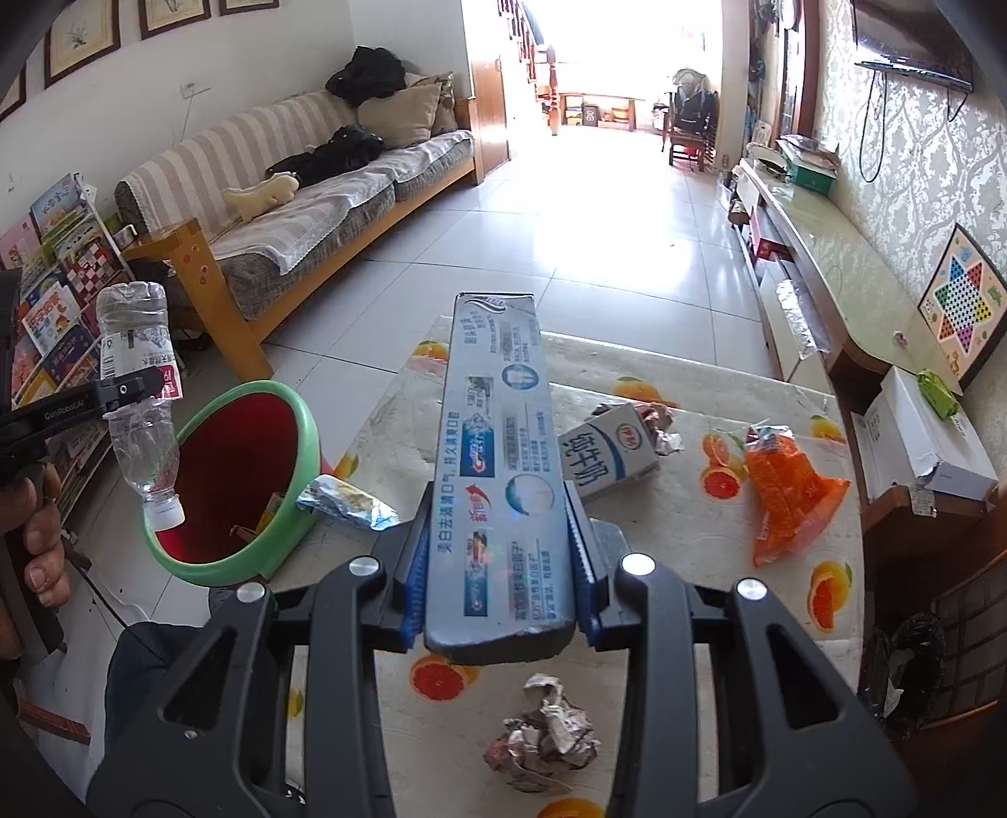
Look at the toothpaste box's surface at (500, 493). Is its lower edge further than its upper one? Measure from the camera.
no
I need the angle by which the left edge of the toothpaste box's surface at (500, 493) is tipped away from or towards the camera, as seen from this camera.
2 degrees towards the camera
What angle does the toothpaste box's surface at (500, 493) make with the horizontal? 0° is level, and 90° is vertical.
7 degrees
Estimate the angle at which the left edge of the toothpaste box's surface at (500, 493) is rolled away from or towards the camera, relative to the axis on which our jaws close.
2 degrees towards the camera
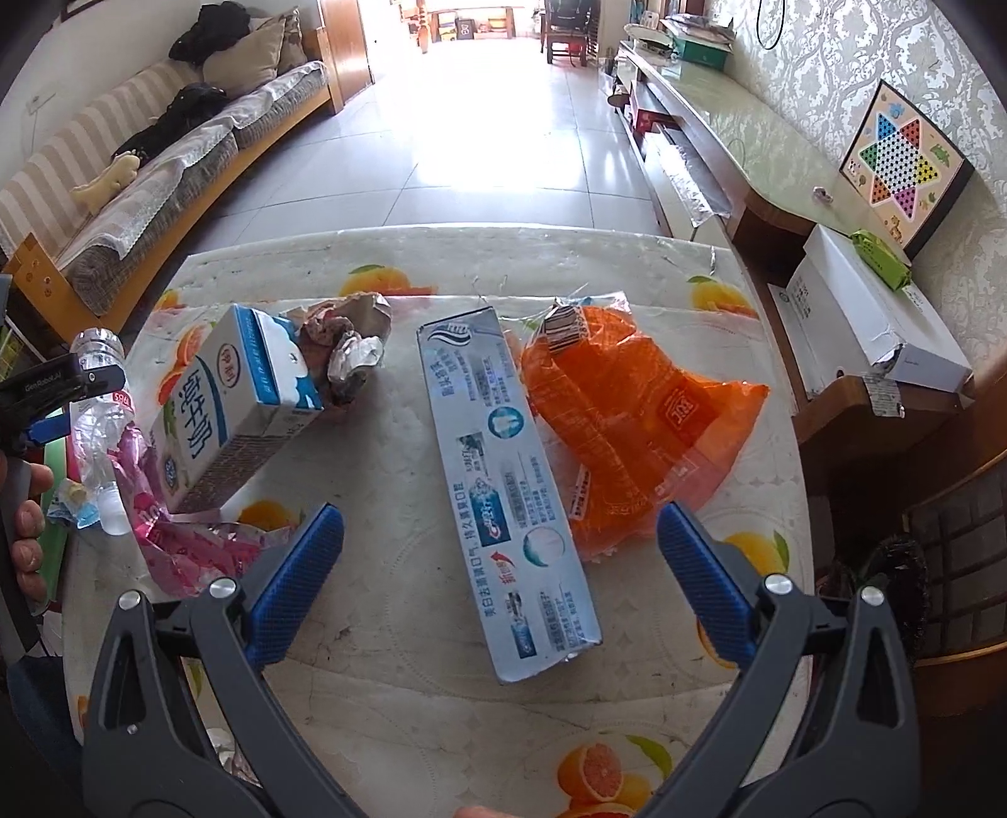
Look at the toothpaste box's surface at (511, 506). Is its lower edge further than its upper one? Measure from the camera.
no
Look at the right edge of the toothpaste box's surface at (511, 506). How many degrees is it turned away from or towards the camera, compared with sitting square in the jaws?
3 degrees towards the camera
